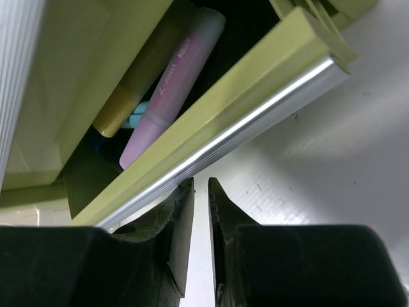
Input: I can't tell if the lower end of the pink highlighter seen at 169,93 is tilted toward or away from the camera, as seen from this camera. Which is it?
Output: away from the camera
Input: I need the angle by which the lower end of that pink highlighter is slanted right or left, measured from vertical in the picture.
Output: left by 31 degrees
